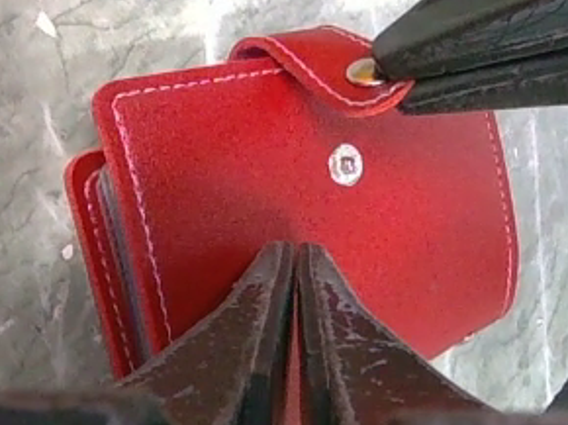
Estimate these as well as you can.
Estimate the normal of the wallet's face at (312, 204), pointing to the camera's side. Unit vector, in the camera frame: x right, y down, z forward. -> [0.58, 0.02, -0.82]
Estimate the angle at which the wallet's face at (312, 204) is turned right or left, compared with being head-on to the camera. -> 37 deg right
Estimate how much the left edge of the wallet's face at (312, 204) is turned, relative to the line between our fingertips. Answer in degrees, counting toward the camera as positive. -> 38
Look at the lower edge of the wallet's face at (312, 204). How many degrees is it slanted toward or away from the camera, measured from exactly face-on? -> 1 deg away
